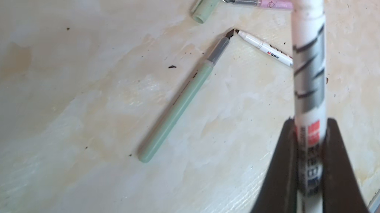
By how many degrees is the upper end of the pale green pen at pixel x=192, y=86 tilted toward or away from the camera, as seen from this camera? Away by 7 degrees.
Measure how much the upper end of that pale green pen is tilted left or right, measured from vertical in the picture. Right by 35 degrees.
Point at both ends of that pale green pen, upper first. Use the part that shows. x=232, y=29 and x=140, y=160
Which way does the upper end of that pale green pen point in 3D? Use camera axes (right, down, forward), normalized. x=0.55, y=-0.83, z=0.07
